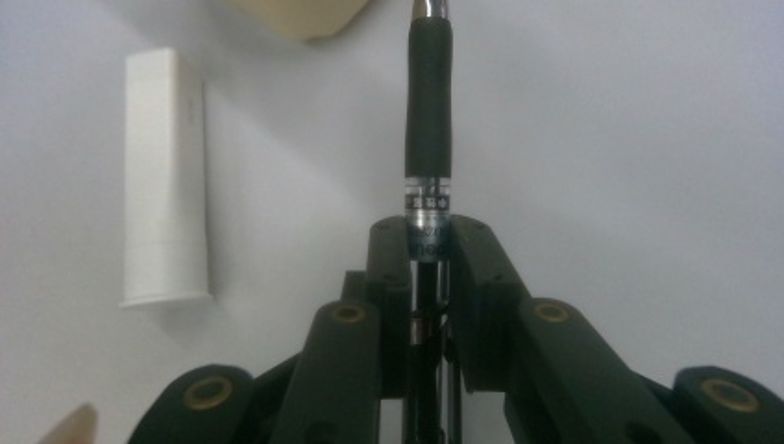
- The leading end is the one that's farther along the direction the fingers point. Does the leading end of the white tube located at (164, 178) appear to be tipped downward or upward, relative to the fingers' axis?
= upward
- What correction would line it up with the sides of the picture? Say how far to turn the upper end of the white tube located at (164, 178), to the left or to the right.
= 0°
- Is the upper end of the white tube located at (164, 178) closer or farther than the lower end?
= farther
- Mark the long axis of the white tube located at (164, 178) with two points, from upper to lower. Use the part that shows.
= (164, 48) and (164, 302)
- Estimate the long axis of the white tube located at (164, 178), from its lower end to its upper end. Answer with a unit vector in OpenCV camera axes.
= [-0.15, -0.96, 0.25]
